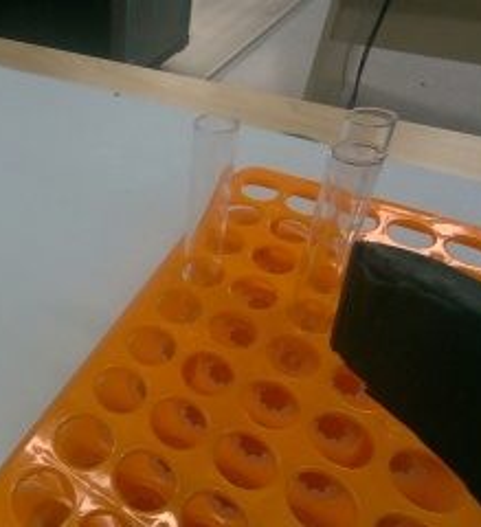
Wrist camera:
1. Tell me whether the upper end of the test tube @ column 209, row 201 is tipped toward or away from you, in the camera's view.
toward
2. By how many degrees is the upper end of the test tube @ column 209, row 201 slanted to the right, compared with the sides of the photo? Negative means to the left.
6
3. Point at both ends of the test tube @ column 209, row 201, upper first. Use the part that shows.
column 218, row 115 and column 199, row 283
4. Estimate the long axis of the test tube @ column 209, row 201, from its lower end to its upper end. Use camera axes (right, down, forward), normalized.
x=0.13, y=-0.70, z=-0.71
